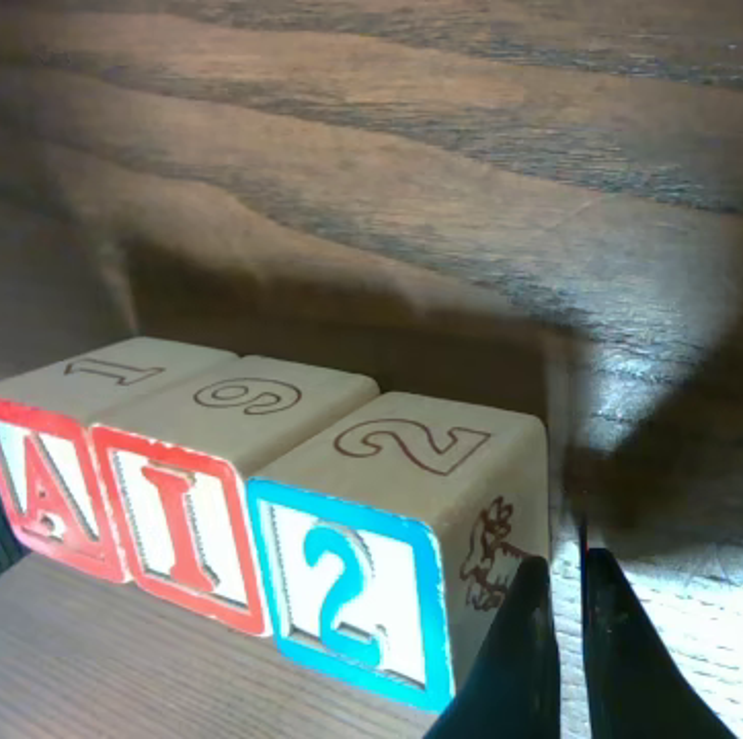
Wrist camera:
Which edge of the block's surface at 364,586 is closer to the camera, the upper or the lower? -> Upper.
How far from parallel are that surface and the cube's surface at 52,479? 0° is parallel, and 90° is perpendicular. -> 2°.
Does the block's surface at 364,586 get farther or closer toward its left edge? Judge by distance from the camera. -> Farther.
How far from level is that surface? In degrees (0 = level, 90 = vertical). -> 2°.
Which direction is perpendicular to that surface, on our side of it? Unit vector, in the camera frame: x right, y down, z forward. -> [-0.59, 0.30, -0.75]
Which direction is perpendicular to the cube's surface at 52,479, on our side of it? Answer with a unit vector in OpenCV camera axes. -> [-0.61, 0.32, -0.73]
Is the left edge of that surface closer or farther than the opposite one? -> Farther.
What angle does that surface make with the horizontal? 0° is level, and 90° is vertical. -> 1°.
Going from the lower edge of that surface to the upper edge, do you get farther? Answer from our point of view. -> No.
